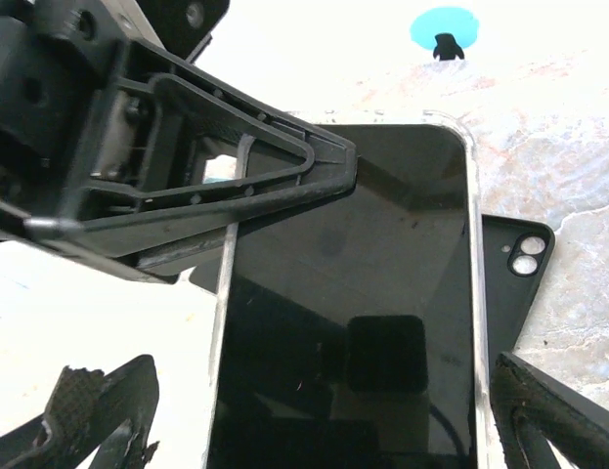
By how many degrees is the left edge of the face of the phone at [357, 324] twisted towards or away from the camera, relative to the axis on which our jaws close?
away by 5°
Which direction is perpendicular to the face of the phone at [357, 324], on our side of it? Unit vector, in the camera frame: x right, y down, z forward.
x=-0.13, y=-0.27, z=-0.95
